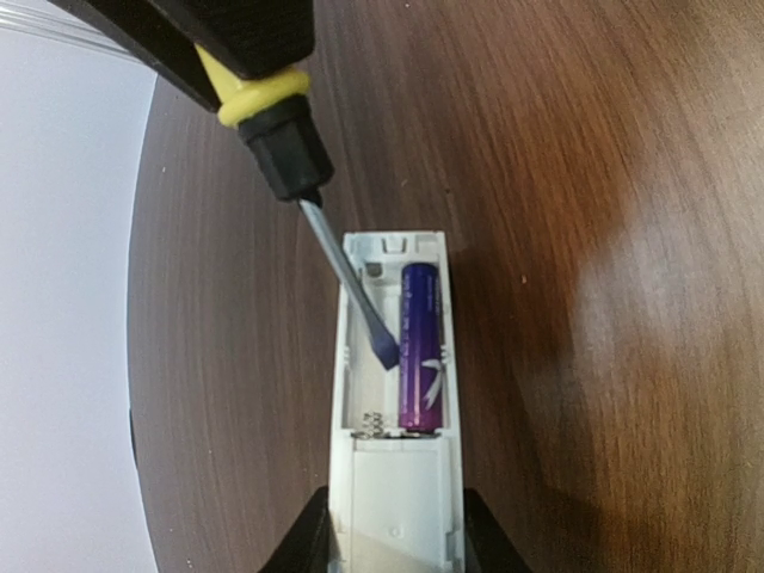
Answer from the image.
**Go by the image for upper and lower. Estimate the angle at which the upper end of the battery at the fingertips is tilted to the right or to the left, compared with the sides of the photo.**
1 degree right

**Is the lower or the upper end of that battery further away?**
upper

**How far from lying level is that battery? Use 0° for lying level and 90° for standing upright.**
18 degrees

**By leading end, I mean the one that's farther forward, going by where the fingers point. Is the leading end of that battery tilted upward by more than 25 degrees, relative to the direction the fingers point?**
yes

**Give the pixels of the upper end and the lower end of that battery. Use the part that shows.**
(x=422, y=263) and (x=420, y=432)

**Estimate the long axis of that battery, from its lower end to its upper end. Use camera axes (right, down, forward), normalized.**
[0.05, -0.87, 0.49]

